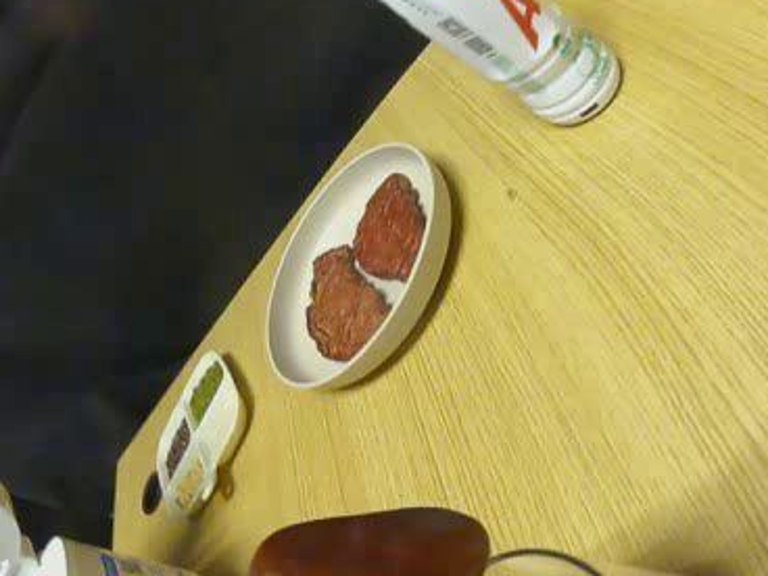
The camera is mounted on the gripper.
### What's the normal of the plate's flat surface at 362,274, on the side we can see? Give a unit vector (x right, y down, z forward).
x=-0.78, y=-0.33, z=-0.54

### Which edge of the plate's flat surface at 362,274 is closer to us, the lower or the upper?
the lower edge

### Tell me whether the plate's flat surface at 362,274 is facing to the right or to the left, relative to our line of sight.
to the left

